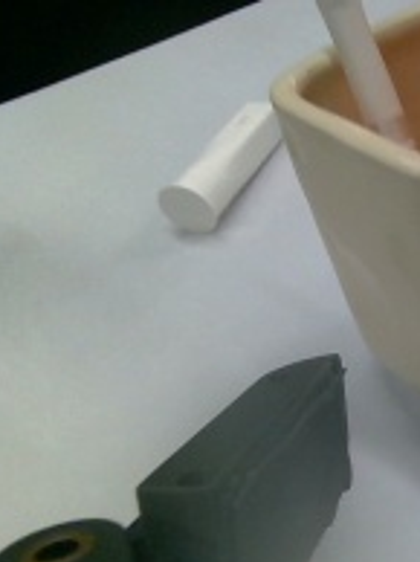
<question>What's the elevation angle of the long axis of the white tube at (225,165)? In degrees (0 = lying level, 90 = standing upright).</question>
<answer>2 deg.</answer>
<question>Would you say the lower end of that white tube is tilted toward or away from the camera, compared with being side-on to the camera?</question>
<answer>Toward.</answer>
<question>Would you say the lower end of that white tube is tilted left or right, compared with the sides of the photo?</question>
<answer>Left.</answer>
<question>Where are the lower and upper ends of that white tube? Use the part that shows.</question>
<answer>(177,224) and (273,108)</answer>
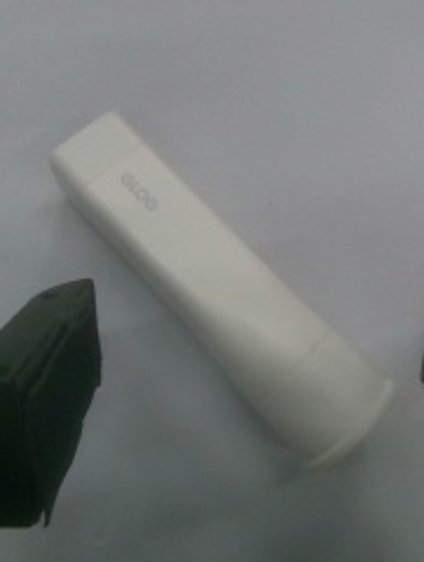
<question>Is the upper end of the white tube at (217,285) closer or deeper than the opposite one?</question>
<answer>Deeper.</answer>
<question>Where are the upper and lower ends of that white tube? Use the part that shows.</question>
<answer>(73,132) and (363,440)</answer>
